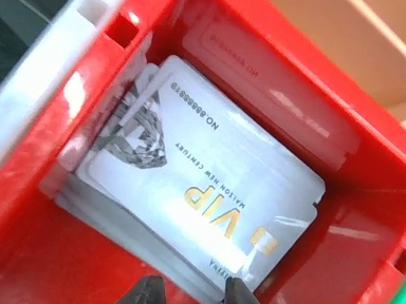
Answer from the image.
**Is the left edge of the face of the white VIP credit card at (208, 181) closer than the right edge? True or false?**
true

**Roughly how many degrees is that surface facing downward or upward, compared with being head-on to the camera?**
up by 1 deg

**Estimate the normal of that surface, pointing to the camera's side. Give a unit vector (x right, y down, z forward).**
(0.21, -0.08, -0.97)

